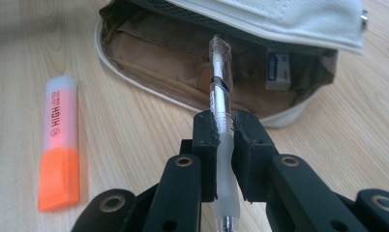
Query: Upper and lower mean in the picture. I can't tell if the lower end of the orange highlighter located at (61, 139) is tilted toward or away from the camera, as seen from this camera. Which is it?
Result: toward
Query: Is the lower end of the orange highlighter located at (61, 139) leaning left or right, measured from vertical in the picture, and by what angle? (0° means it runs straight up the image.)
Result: left by 2°
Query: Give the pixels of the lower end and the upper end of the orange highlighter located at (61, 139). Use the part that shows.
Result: (59, 209) and (62, 74)
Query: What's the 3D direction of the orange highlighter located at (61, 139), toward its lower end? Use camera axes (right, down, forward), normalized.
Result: (0.29, 0.82, -0.50)
